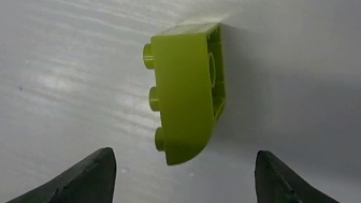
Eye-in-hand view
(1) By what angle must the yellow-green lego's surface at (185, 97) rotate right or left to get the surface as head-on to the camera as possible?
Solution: turn it right by 13°
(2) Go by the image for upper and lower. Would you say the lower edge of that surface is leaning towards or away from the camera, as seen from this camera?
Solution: away from the camera
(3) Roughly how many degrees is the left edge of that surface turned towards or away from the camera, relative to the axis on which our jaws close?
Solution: away from the camera by 10°
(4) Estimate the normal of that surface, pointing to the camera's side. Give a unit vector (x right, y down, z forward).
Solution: x=-0.23, y=0.23, z=-0.95
